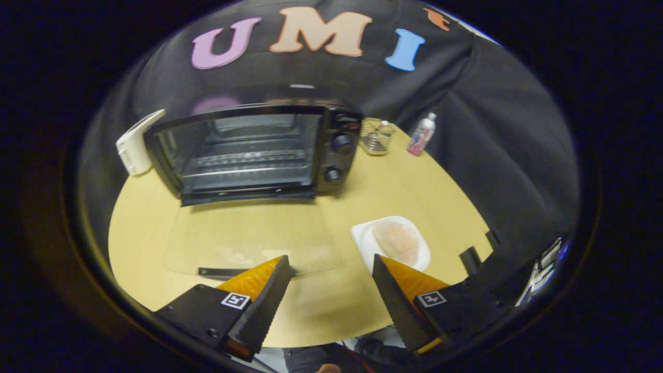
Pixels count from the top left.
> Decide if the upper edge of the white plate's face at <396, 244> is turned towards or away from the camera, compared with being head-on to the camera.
Away
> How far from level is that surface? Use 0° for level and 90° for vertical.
7 degrees
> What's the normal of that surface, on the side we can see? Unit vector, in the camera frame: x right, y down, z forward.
x=0.04, y=-0.72, z=-0.69
